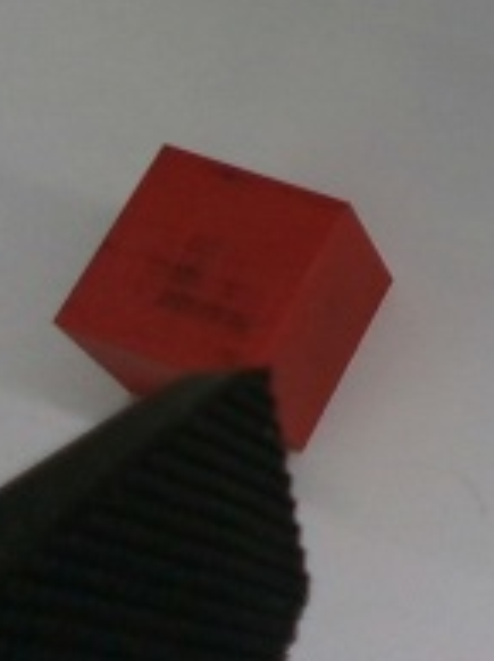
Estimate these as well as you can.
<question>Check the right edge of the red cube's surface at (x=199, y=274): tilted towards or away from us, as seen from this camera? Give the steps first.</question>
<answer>Normal (right, down, forward): x=-0.25, y=-0.31, z=-0.92
Result: towards</answer>
